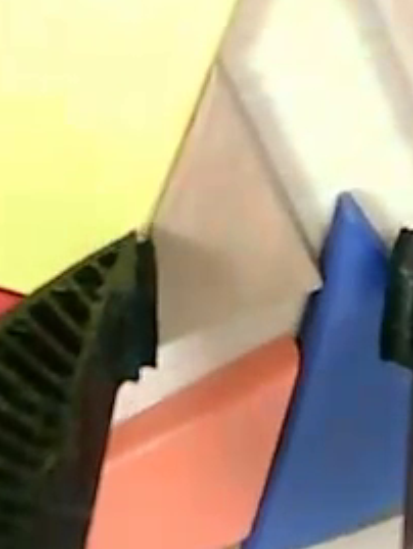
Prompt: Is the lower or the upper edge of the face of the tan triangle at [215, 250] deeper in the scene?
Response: Lower

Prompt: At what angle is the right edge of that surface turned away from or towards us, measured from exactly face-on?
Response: 0 deg

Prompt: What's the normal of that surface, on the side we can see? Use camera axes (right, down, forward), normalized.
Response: (-0.01, 0.55, -0.83)

